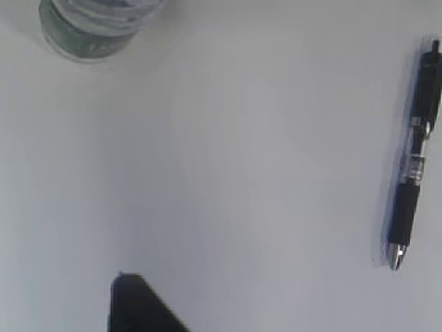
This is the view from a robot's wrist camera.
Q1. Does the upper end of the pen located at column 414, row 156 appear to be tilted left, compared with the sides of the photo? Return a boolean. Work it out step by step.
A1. Ends: upper column 436, row 40; lower column 393, row 269
Result: false

